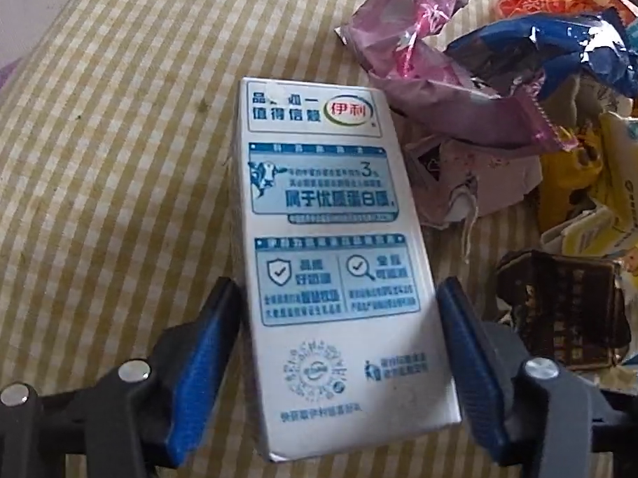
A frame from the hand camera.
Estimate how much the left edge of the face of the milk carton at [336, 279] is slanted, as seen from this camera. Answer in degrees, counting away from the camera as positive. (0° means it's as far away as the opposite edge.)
-15
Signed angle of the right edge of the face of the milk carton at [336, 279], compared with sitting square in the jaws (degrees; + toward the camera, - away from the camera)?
-14
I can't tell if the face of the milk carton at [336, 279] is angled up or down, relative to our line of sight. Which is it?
Up
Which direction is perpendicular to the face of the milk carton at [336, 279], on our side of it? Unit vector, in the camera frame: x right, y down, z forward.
(0.22, -0.36, -0.91)
